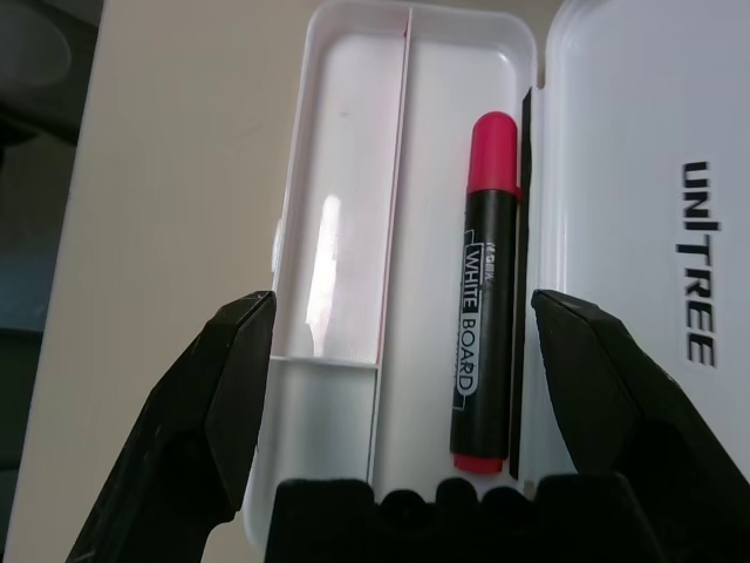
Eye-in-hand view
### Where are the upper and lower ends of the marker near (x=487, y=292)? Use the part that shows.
(x=495, y=112) and (x=476, y=474)

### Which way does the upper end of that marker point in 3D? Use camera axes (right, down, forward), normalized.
(0.09, -0.98, 0.18)

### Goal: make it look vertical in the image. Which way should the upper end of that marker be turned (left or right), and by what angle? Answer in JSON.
{"turn": "left", "degrees": 3}

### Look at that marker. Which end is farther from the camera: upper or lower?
Upper

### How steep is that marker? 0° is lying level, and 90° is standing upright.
0°

